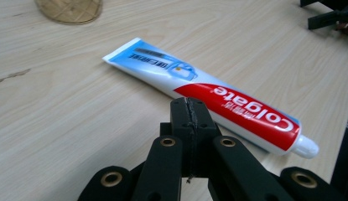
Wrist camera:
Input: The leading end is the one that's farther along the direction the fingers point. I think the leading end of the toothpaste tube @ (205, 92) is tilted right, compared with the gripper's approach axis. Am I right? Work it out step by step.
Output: Ends: left (110, 42); right (317, 151)
Axis, right to left (right, down, forward): (-0.85, -0.48, 0.21)
Fingers: (-0.02, -0.30, 0.95)
Result: Nope.
